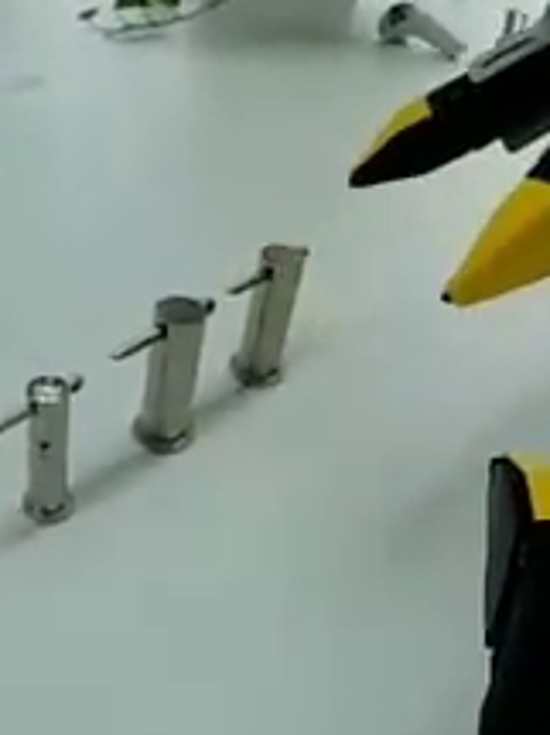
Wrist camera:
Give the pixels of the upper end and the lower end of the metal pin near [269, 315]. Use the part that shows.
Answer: [284, 244] and [252, 386]
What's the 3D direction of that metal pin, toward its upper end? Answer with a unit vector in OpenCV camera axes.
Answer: (0.19, -0.79, -0.59)
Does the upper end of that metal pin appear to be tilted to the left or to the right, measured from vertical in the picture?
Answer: Right
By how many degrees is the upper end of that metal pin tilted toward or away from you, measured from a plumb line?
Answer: Away by 4°
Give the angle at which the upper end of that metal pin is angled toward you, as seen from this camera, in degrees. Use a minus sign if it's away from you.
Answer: 32
